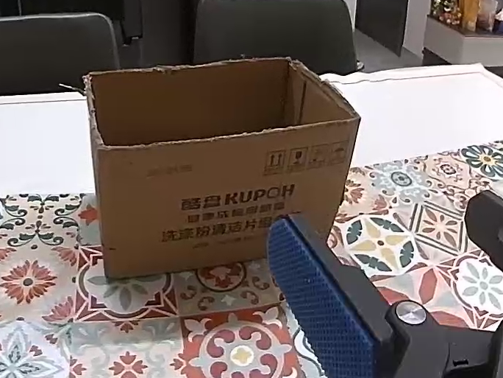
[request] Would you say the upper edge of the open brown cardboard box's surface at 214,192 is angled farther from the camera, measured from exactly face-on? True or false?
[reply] false
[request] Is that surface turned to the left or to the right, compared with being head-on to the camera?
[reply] right
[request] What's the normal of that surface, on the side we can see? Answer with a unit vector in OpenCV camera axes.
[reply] x=0.33, y=0.61, z=-0.72
